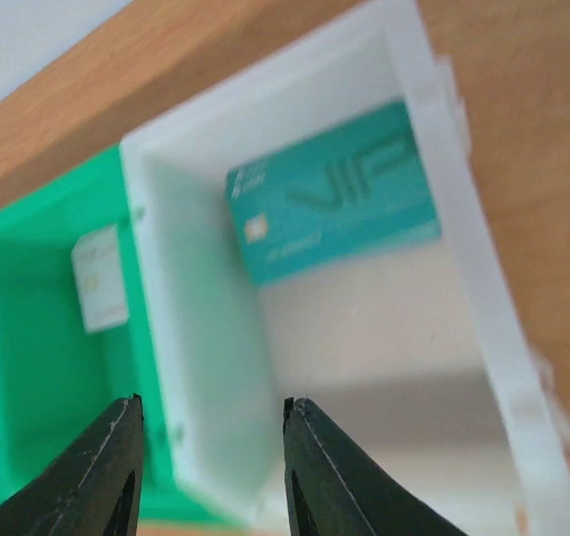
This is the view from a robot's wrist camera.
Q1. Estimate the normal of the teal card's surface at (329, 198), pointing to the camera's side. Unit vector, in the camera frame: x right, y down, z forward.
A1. x=-0.39, y=-0.02, z=-0.92

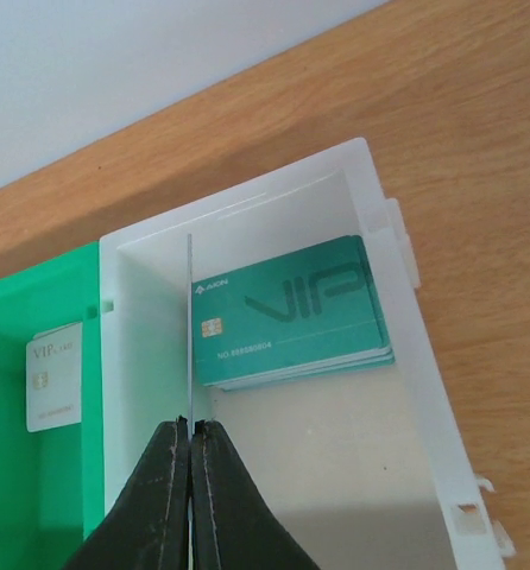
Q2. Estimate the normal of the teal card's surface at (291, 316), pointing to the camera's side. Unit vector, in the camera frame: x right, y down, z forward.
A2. x=-0.34, y=-0.29, z=-0.89

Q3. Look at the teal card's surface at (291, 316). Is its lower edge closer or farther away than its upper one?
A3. Closer

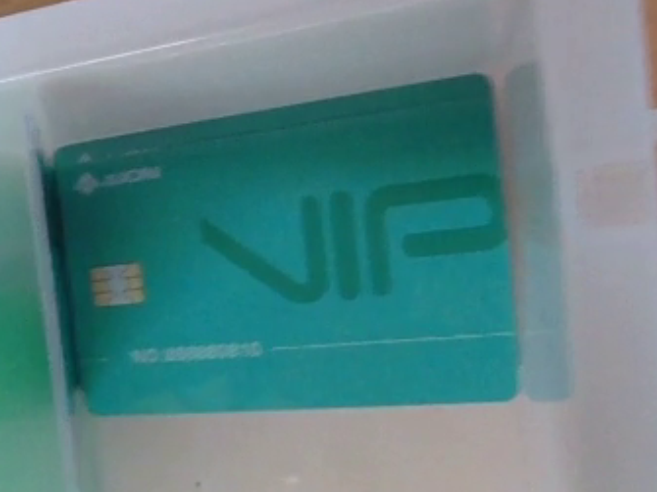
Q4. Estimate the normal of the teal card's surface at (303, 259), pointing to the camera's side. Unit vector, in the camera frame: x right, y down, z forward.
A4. x=-0.14, y=0.05, z=-0.99

